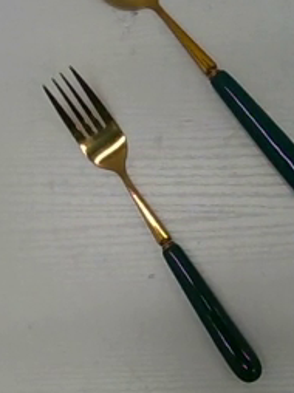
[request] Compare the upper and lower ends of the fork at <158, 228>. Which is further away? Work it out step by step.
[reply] Ends: upper <61, 73>; lower <253, 381>
Axis, lower to upper (right, down, forward): x=-0.52, y=-0.83, z=0.20
Result: The upper end
